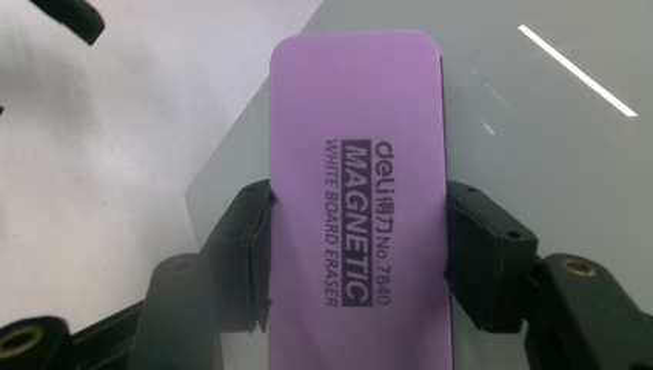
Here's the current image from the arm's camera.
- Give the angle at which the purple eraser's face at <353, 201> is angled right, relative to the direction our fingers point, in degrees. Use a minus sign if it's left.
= -7
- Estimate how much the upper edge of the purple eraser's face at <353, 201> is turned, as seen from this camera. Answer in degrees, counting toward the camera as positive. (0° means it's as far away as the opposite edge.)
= 0
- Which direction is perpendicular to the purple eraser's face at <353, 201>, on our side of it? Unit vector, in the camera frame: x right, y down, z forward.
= x=-0.10, y=-0.04, z=-0.99
